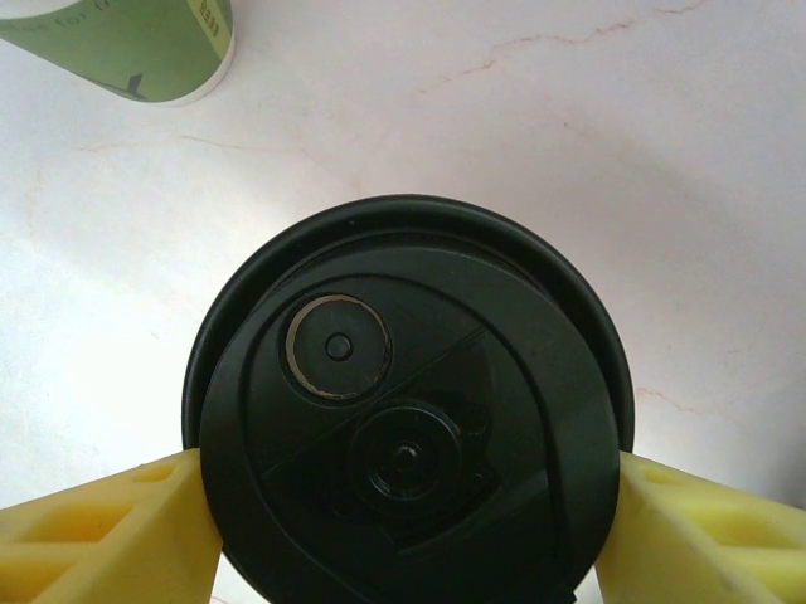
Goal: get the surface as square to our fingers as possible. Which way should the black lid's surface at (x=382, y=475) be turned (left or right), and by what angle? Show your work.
Normal (right, down, forward): [-0.07, 0.02, -1.00]
Fingers: [0.01, -0.45, 0.89]
Result: Turn it right by 4 degrees.
